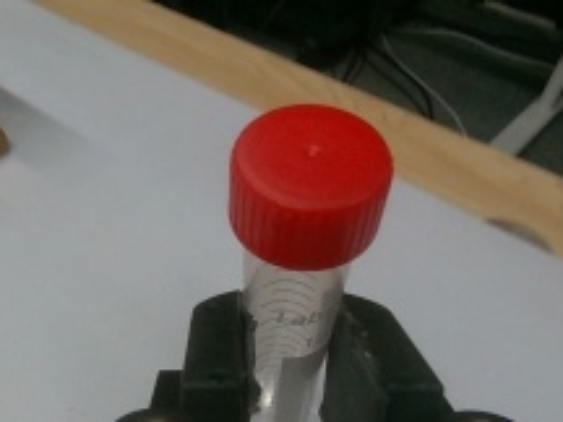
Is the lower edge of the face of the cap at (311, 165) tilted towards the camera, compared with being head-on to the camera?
Yes.
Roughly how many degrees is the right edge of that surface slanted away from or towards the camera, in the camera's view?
4 degrees away from the camera.
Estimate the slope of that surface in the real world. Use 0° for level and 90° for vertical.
7 degrees.
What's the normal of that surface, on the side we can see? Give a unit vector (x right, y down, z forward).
x=0.01, y=-0.68, z=-0.73
